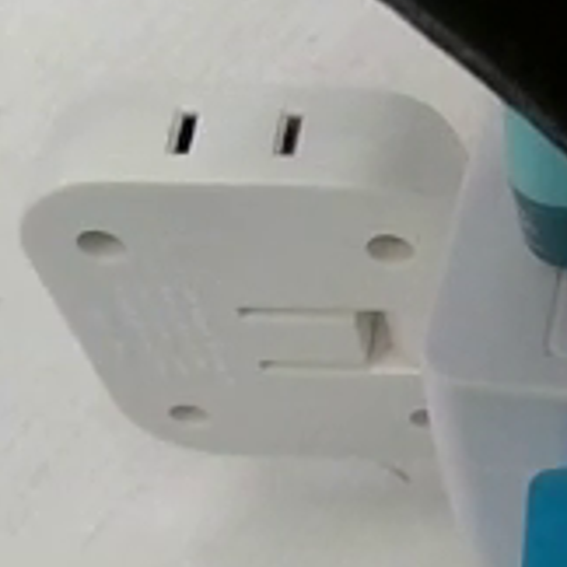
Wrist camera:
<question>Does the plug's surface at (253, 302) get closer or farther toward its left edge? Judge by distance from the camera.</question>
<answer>farther</answer>
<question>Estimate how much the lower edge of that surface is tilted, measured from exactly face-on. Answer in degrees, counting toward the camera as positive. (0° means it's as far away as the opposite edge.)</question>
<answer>-53</answer>
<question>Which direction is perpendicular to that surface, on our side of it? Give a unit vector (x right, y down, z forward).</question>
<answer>[-0.18, 0.77, -0.61]</answer>
